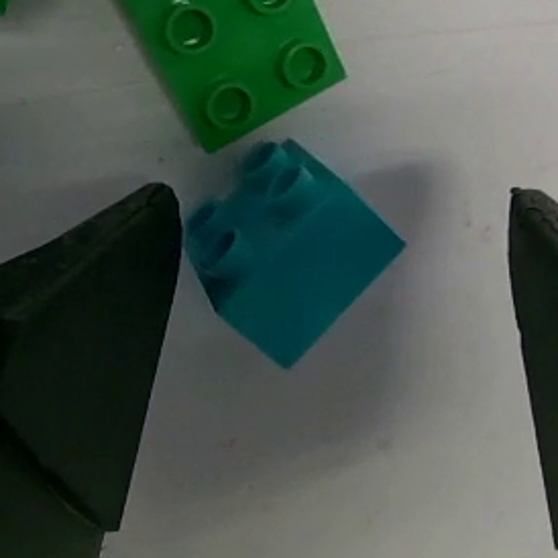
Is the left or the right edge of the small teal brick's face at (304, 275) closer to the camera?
left
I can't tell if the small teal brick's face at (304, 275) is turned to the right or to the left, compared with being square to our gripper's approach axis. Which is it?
right
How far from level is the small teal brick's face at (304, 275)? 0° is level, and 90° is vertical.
1 degree
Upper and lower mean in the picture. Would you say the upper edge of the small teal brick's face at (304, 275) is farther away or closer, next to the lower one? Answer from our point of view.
closer
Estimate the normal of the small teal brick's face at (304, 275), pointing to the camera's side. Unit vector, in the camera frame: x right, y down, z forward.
(0.28, 0.40, -0.87)
